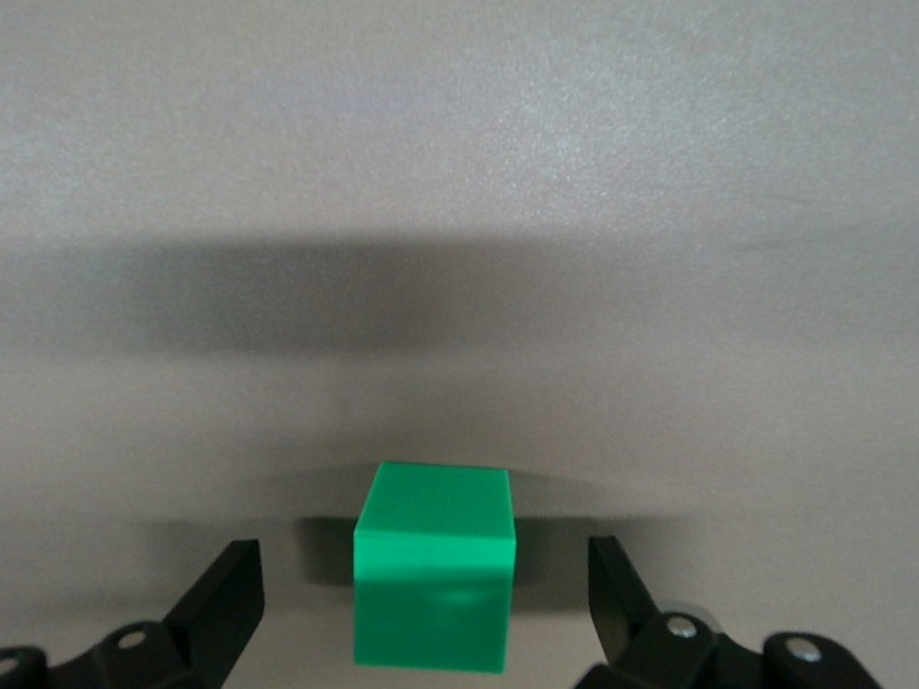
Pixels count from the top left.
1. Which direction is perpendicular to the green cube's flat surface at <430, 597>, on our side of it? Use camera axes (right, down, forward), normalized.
[-0.05, 0.19, -0.98]
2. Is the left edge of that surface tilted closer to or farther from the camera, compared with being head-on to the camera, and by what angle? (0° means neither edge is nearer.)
6 degrees farther.
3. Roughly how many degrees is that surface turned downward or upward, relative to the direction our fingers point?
4 degrees down.
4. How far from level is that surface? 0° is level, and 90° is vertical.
3 degrees.
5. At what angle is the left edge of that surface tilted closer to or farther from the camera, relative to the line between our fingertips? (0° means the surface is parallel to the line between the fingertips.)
3 degrees farther.
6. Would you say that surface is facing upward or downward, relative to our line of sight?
Down.
